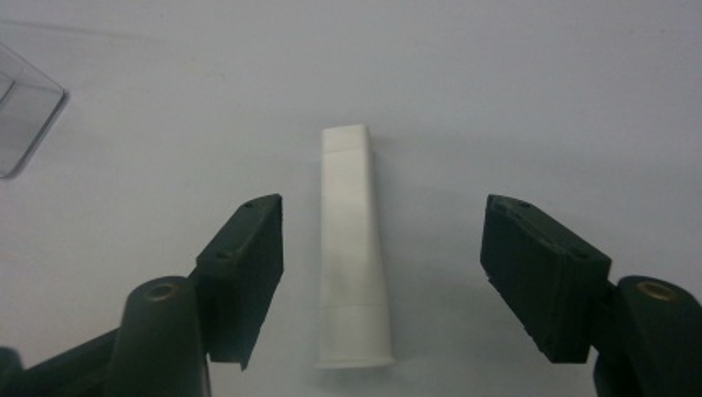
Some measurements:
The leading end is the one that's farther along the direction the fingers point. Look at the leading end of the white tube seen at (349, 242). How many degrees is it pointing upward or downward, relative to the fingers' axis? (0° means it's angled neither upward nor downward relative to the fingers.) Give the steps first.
Ends: upper (344, 126); lower (354, 367)
Axis, lower to upper (right, down, forward): [-0.04, -0.93, 0.36]
Fingers: [-0.01, -0.31, 0.95]
Result: 51° upward
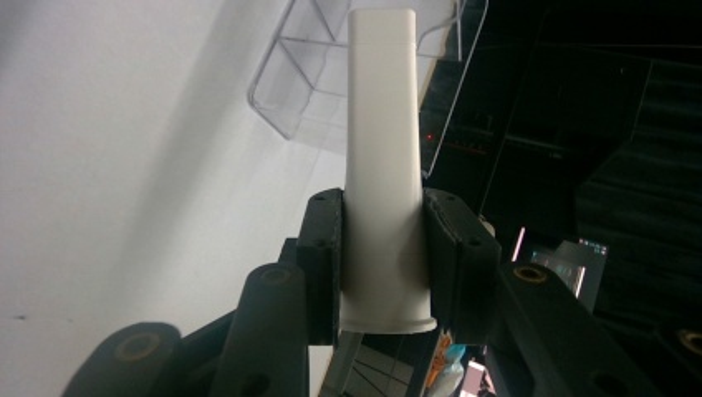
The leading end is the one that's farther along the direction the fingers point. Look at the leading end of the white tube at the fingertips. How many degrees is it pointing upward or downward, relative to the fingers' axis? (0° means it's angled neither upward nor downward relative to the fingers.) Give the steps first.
Ends: upper (380, 9); lower (383, 333)
Axis, lower to upper (right, down, forward): [0.01, -0.98, 0.18]
Fingers: [-0.01, -0.31, 0.95]
Result: 62° upward
